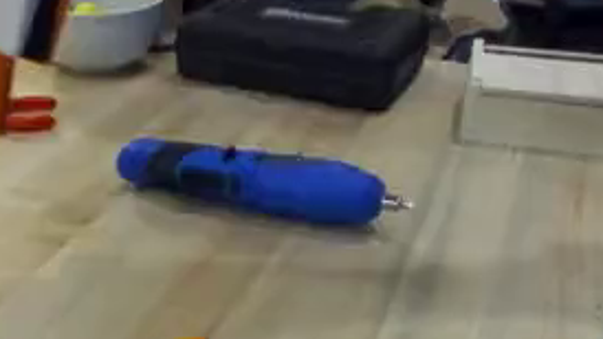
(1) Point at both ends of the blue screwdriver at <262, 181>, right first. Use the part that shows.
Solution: <410, 204> and <117, 159>
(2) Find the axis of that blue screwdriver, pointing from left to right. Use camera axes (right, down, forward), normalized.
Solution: x=0.96, y=0.15, z=-0.25
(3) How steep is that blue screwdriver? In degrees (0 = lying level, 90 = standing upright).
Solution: 2°
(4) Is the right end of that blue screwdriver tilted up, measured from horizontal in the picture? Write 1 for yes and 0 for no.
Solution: 0
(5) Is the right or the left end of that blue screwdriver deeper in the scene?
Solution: Left
